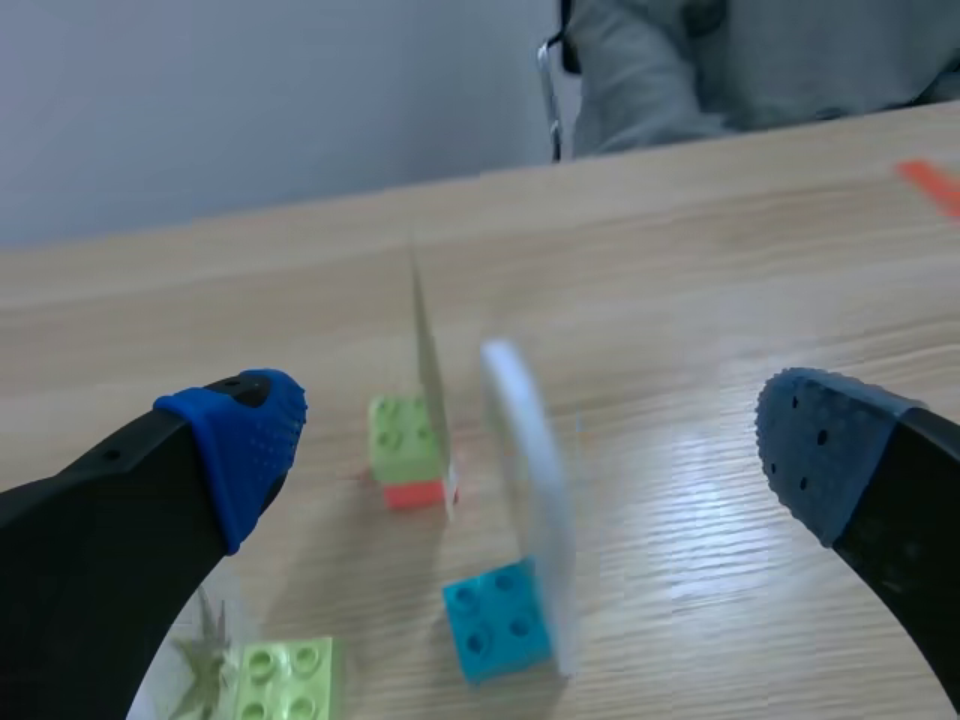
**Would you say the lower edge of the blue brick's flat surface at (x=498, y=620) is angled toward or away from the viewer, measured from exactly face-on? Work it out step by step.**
Normal (right, down, forward): x=-0.13, y=-0.57, z=-0.81
Result: toward the viewer

